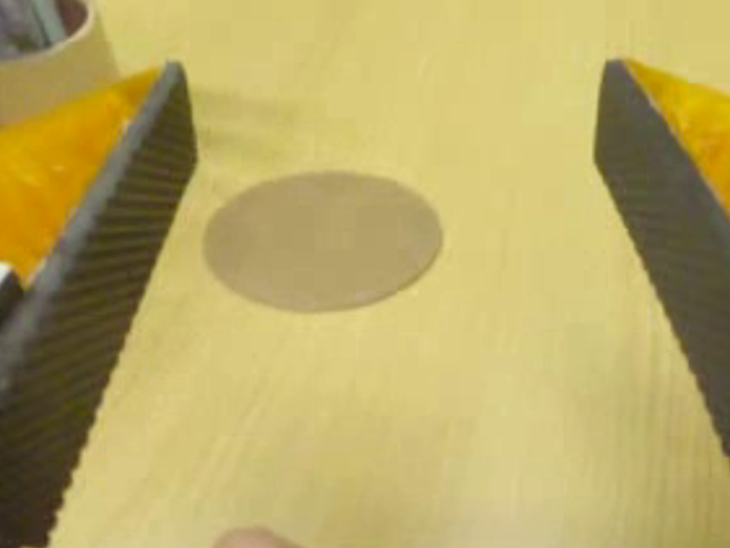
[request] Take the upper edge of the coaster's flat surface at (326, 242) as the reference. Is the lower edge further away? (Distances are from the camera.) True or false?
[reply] false
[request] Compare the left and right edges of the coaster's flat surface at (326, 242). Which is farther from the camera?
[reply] left
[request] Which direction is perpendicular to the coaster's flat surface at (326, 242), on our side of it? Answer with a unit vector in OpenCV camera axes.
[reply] [-0.15, -0.59, -0.79]
